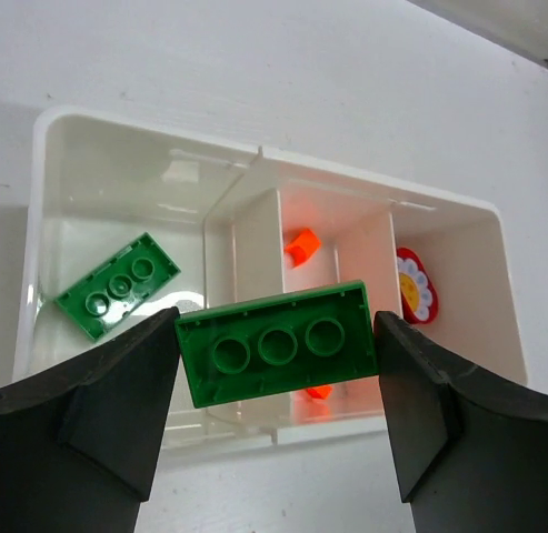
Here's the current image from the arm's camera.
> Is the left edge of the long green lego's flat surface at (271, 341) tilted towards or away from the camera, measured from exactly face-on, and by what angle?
away by 2 degrees
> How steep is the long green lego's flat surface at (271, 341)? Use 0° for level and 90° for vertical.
33 degrees
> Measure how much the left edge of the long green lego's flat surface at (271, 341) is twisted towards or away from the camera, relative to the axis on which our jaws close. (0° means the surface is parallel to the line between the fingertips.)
towards by 2 degrees
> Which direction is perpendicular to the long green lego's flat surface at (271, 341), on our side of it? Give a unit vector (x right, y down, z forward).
[-0.03, 0.01, -1.00]
